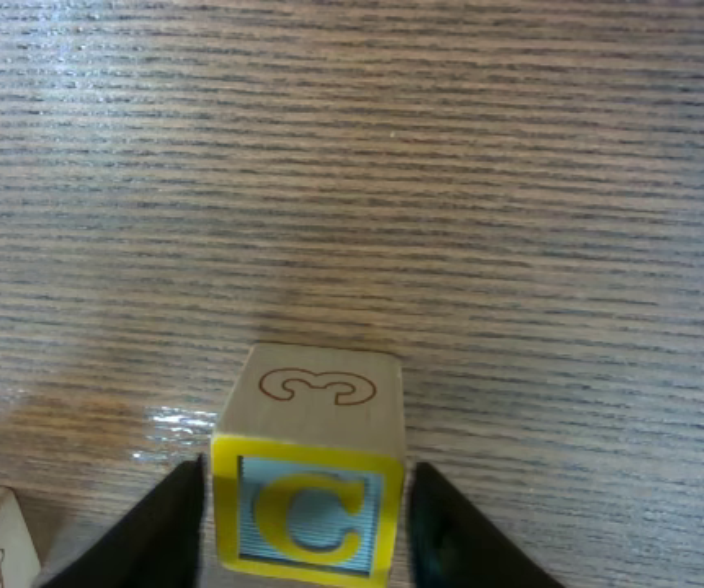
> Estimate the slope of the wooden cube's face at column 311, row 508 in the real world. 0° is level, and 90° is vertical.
2 deg
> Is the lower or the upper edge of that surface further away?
The lower edge
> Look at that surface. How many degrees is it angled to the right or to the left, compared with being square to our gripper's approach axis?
To the left by 7 deg
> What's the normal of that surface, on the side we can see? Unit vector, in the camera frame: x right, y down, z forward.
x=-0.05, y=0.36, z=-0.93
